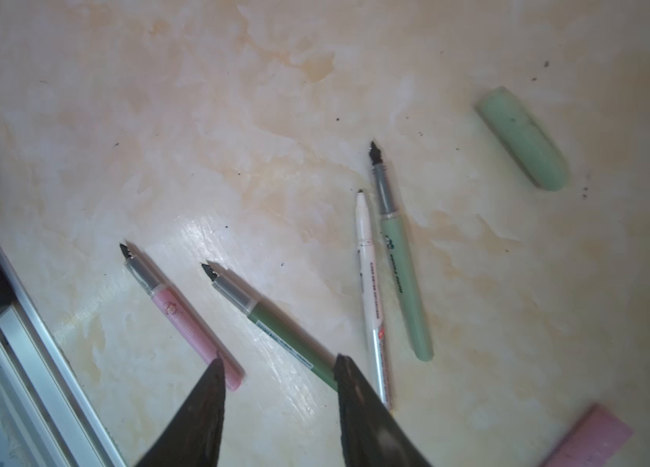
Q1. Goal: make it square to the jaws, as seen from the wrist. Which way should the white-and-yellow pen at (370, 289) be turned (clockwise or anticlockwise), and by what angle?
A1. turn it clockwise by 8 deg

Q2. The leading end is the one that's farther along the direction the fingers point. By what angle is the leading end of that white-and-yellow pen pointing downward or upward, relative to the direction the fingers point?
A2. up by 64 deg

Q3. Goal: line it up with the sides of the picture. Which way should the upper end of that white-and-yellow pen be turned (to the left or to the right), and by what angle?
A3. turn it right by 6 deg

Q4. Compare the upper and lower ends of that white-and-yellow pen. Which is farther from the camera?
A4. lower

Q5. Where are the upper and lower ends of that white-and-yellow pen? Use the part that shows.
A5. (359, 190) and (384, 408)

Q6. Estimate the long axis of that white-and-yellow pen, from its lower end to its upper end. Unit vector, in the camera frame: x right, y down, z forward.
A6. [-0.11, -0.99, -0.07]

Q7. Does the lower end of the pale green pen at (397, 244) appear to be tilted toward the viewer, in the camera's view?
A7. no

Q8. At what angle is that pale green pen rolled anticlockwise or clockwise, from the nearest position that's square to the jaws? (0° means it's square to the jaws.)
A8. anticlockwise by 16 deg

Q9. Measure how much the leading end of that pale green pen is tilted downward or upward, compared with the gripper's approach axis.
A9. up by 63 deg

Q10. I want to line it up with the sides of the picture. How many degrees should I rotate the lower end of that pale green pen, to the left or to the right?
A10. turn it left by 14 deg

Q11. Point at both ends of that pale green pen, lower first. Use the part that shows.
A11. (425, 361) and (372, 141)

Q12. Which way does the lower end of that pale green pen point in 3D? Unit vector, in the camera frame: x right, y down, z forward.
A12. [0.25, 0.97, 0.09]

